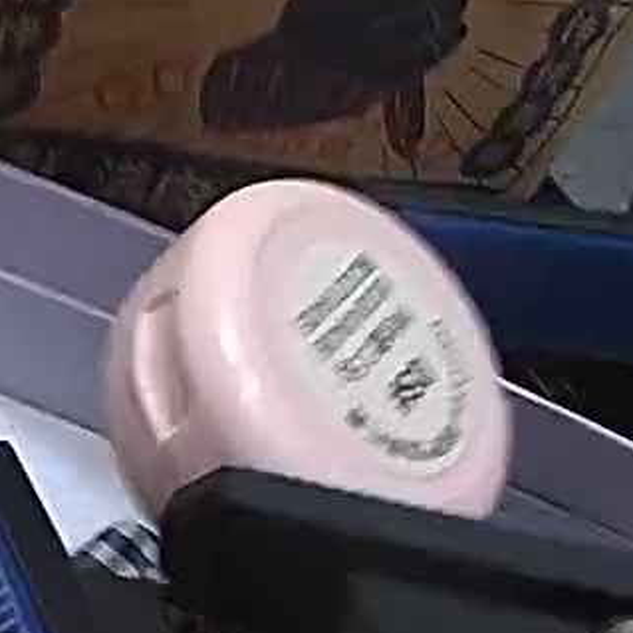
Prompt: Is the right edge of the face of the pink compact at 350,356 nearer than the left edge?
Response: No.

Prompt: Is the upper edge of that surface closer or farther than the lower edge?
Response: Farther.

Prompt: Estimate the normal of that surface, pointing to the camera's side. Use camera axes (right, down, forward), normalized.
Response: x=0.60, y=-0.49, z=-0.63

